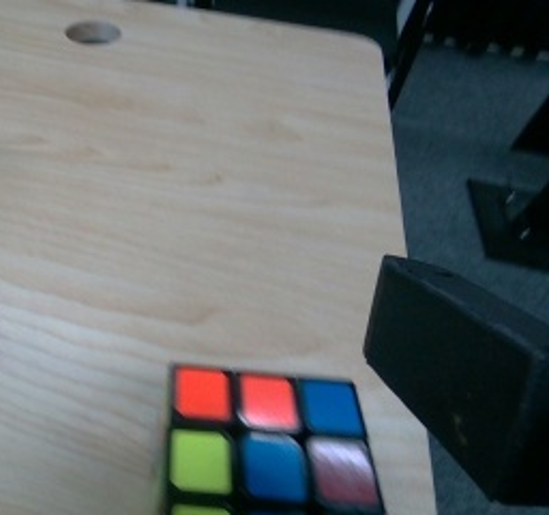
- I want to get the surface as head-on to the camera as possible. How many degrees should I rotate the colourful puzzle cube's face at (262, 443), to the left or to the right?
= turn it to the left by 16 deg
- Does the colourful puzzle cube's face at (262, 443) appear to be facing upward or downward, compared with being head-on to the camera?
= upward
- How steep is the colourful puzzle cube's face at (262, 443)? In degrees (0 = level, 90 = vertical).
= 1 deg
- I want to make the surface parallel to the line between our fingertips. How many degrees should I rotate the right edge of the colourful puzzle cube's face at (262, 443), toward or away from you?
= turn it toward me by 2 deg
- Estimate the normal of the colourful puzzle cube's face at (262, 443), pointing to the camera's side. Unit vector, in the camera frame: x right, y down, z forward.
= (0.26, -0.65, -0.72)
